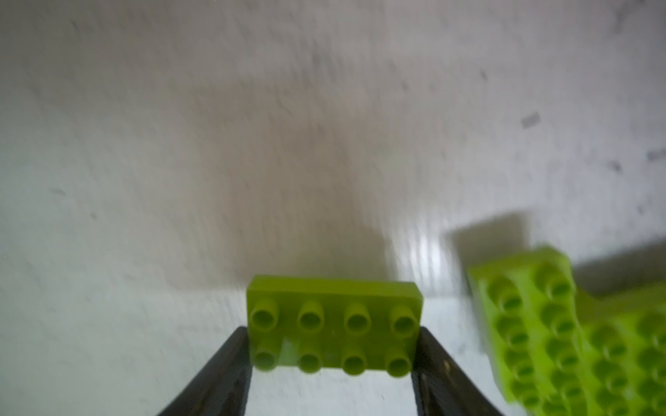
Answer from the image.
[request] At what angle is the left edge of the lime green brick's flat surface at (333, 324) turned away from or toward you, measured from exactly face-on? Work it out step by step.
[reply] Normal (right, down, forward): (0.02, 0.16, -0.99)
Result: Toward by 1 degree
